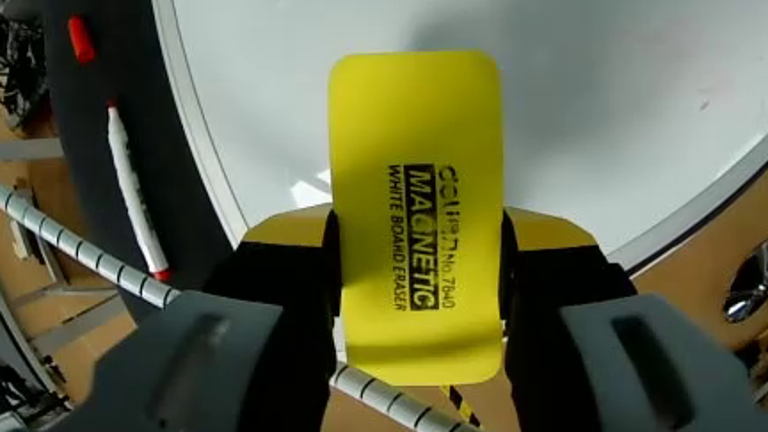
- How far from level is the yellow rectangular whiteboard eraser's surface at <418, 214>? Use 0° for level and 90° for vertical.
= 6°
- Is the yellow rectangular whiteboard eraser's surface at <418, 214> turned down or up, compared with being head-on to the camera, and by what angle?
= 14° down
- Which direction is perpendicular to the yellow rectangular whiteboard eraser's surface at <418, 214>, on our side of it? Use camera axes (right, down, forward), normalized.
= (-0.11, 0.24, -0.96)
